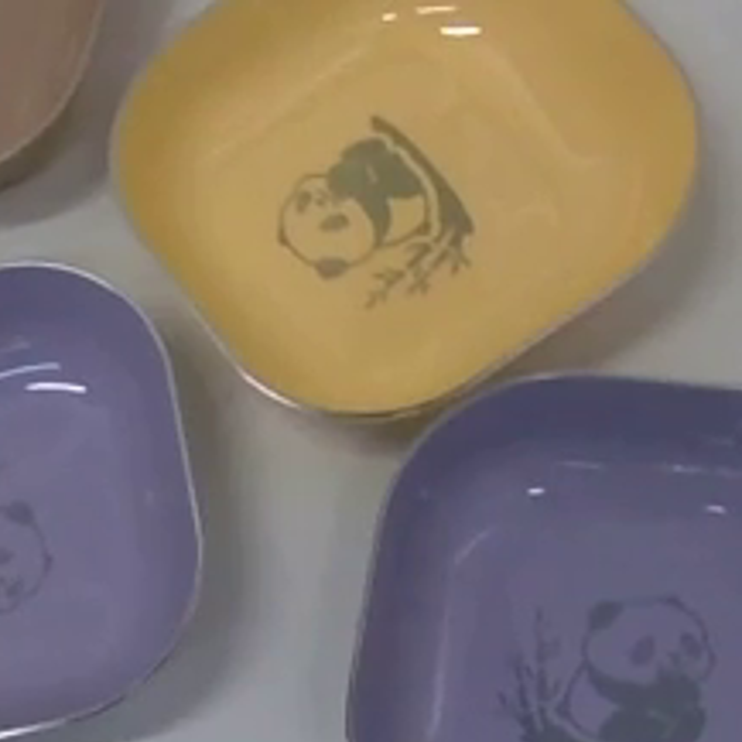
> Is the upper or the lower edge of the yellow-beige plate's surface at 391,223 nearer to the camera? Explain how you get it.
Normal (right, down, forward): x=0.04, y=-0.40, z=-0.91
Result: Lower.
